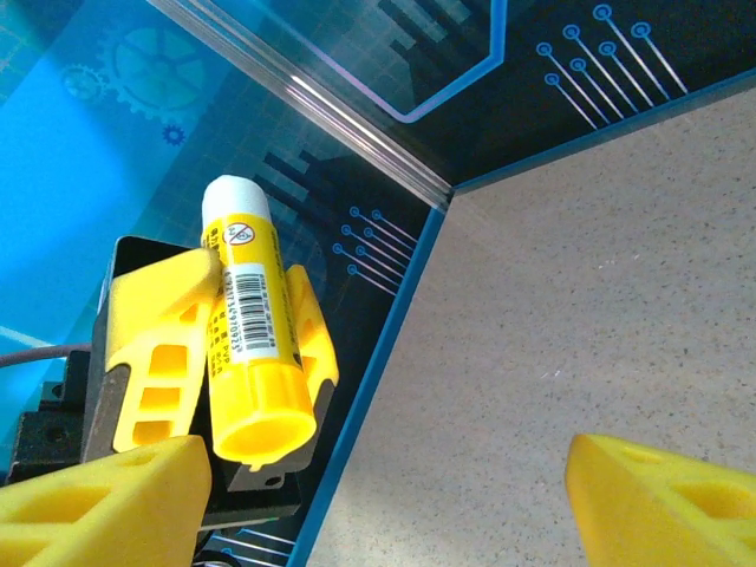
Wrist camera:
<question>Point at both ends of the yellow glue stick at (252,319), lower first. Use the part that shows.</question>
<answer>(262,468) and (243,175)</answer>
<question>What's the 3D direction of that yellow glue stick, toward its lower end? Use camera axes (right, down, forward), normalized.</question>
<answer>(0.22, 0.76, -0.61)</answer>
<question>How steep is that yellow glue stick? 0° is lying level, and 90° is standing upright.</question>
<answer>17°</answer>
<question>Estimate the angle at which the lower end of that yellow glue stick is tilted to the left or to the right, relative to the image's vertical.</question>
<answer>4° right</answer>
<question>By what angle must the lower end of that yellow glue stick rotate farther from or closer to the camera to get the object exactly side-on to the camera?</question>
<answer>turn it 40° farther from the camera</answer>
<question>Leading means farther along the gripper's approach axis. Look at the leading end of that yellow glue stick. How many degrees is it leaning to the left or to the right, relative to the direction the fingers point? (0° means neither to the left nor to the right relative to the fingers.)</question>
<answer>14° left</answer>
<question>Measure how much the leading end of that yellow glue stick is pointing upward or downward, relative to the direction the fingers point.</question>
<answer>26° up</answer>
